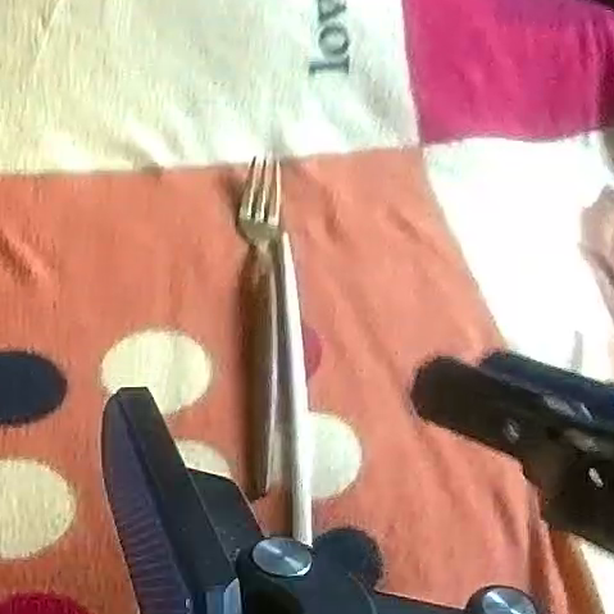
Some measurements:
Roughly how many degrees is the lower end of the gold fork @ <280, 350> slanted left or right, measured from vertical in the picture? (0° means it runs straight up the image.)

5 degrees right

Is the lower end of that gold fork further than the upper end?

no

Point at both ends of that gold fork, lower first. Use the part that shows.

<291, 544> and <256, 156>

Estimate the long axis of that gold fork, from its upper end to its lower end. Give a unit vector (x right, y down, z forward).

(0.12, 0.83, -0.55)

